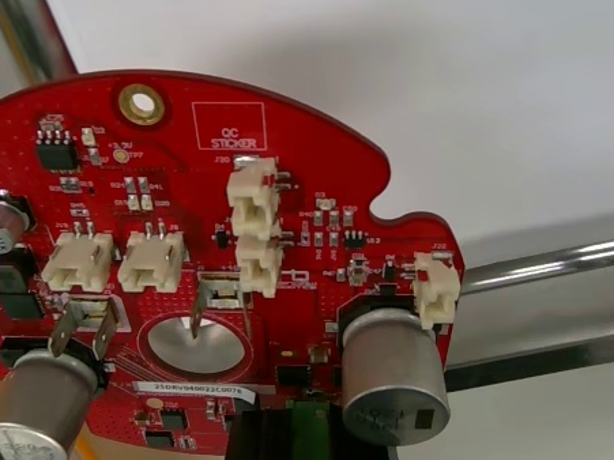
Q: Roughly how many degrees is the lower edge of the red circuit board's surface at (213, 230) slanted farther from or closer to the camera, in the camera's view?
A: 37° farther from the camera
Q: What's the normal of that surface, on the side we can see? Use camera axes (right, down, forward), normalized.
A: (-0.04, 0.59, -0.81)
